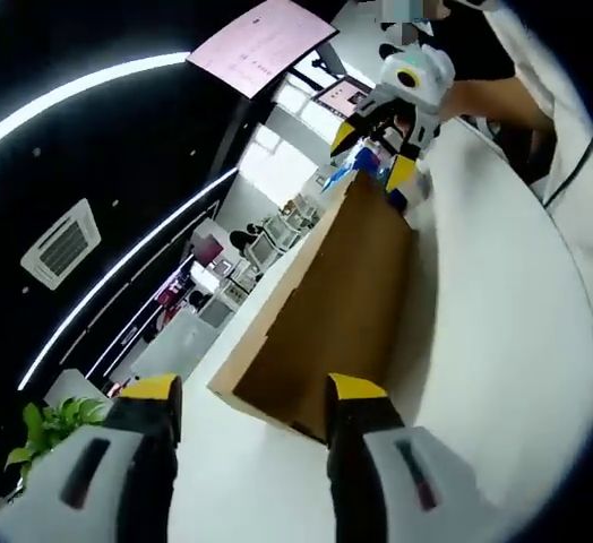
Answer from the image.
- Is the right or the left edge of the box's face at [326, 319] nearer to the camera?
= the left edge
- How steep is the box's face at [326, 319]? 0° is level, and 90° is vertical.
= 88°
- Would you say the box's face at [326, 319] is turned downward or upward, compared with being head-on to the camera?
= upward
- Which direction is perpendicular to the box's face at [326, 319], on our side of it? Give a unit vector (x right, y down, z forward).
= x=0.55, y=-0.32, z=-0.77
